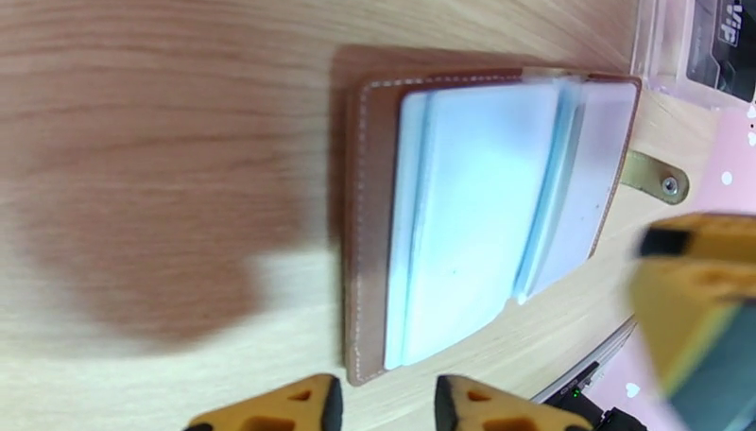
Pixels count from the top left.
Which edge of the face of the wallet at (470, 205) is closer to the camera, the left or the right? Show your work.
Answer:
Normal (right, down, forward): (0.51, 0.47, -0.72)
Result: left
